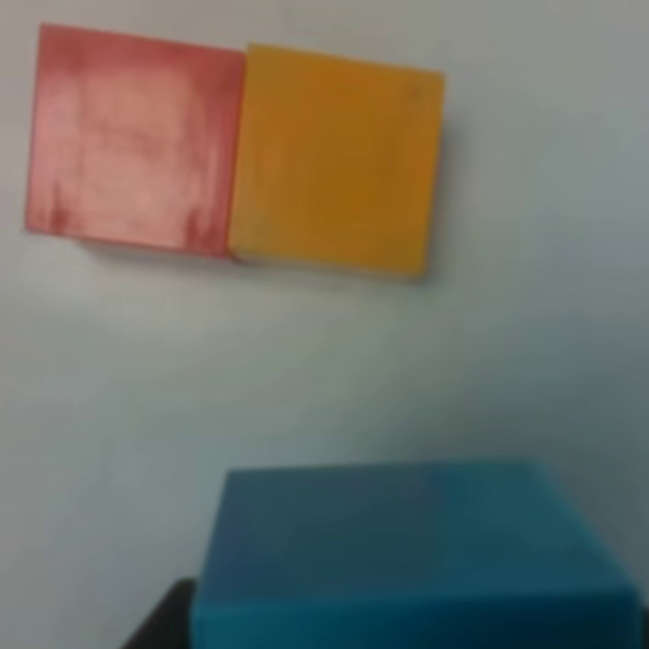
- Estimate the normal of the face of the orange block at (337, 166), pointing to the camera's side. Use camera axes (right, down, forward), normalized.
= (0.05, 0.01, -1.00)
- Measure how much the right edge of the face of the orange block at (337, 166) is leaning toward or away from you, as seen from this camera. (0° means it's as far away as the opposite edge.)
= 4° away from me
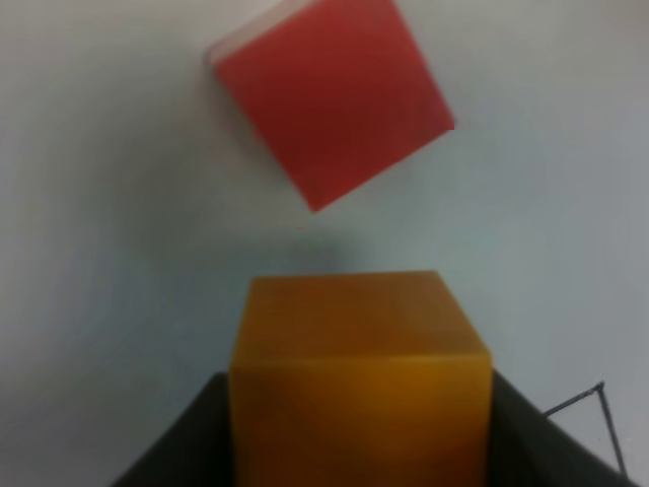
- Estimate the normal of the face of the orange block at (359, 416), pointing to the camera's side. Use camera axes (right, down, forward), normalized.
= (0.04, 0.19, -0.98)
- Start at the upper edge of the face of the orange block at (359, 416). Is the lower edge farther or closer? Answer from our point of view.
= farther
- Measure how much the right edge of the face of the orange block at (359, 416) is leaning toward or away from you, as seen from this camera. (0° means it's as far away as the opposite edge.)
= 6° away from me
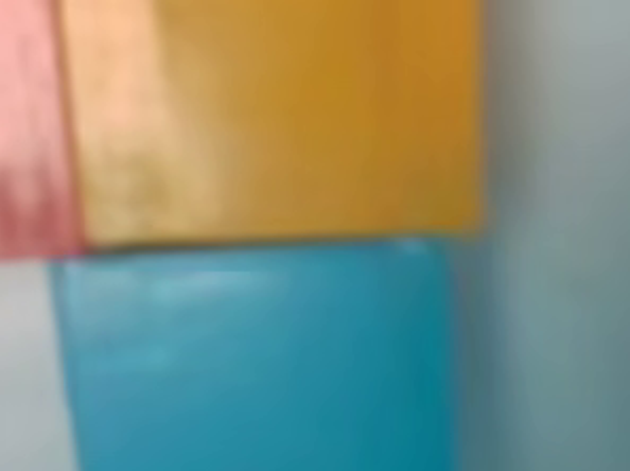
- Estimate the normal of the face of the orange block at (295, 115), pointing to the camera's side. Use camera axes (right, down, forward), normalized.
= (0.03, 0.00, -1.00)
